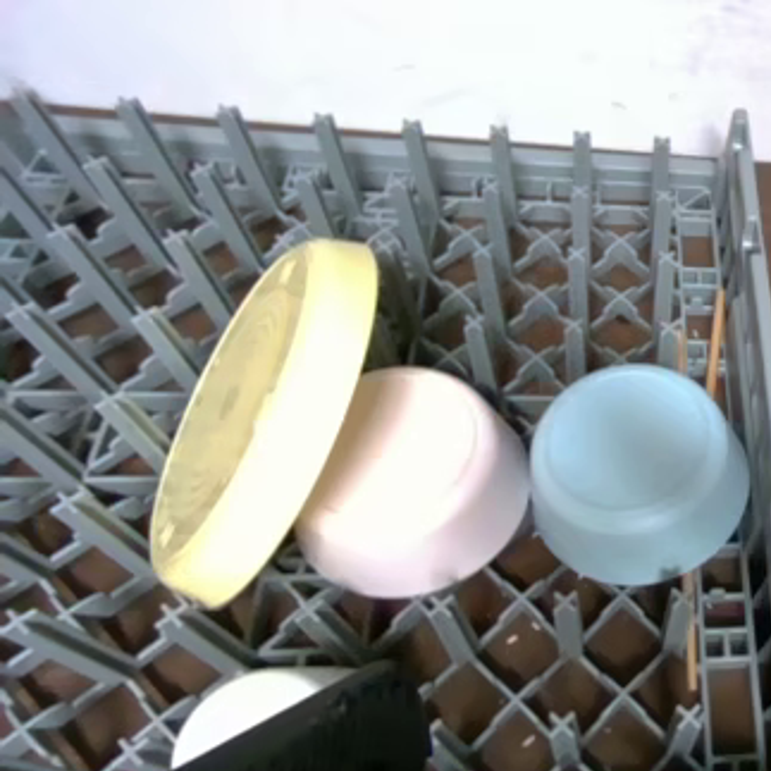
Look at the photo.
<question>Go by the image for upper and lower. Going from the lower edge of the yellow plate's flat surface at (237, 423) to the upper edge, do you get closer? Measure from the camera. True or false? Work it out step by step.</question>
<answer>Normal (right, down, forward): (-0.86, -0.37, -0.36)
Result: False.</answer>
